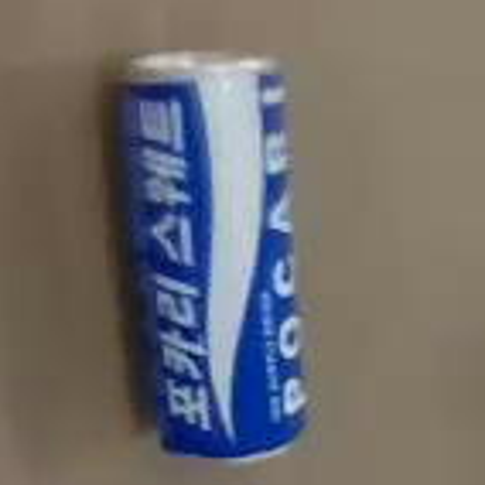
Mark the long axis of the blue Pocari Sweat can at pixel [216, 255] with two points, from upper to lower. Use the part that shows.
[210, 51] and [228, 459]
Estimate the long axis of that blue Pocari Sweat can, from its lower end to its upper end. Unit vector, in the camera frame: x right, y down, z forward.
[-0.04, -0.98, -0.21]
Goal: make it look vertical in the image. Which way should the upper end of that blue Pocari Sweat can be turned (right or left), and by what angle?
Turn it 3° right
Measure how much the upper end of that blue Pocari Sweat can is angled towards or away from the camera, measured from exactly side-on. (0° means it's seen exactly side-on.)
13° towards
